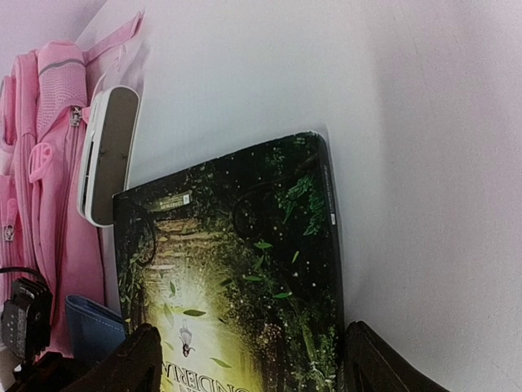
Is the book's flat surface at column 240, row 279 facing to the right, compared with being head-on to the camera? No
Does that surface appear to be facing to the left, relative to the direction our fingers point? Yes
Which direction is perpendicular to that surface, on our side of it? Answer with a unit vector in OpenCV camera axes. x=-0.53, y=-0.08, z=-0.84
